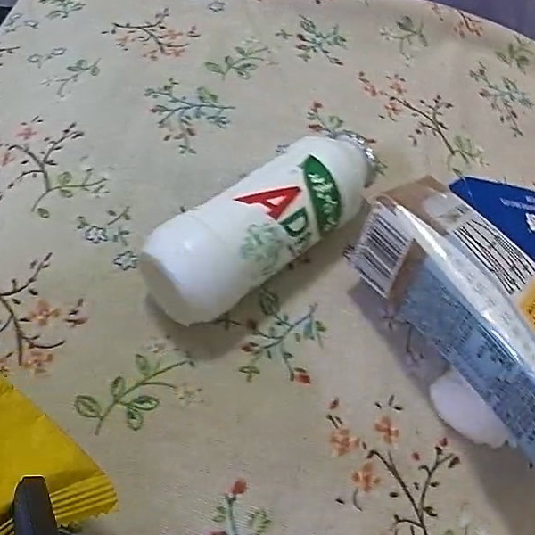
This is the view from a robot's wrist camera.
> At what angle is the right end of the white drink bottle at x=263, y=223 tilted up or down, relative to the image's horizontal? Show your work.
Ends: right x=368, y=144; left x=155, y=302
Result: Up by 36 deg.
